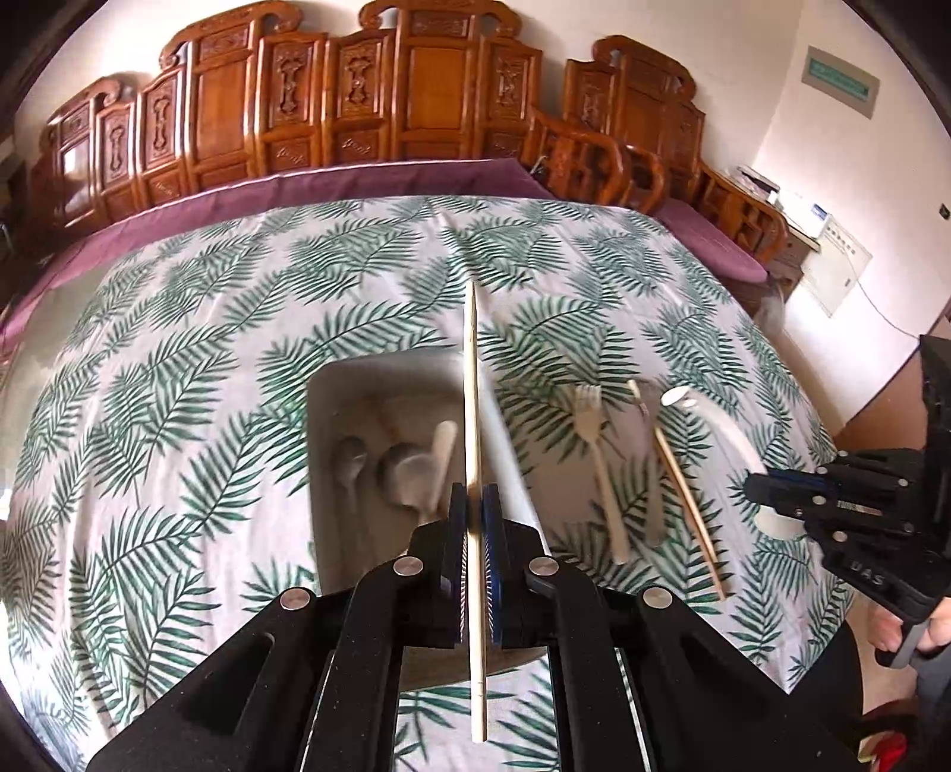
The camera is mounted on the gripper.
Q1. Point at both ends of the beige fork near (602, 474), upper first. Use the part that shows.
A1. (577, 385) and (623, 563)

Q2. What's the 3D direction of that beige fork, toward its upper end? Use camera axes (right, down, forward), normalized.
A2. x=-0.07, y=-0.77, z=0.63

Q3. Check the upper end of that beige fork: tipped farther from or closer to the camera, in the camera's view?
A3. farther

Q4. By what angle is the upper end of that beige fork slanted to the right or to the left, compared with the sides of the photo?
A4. left by 14°

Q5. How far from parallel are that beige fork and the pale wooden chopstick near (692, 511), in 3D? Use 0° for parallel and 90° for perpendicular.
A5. 9°

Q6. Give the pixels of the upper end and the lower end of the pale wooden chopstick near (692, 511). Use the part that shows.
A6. (652, 424) and (724, 600)

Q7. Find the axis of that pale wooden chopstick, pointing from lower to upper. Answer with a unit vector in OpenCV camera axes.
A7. x=-0.23, y=-0.78, z=0.58

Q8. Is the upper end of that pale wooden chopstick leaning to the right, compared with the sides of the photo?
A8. no

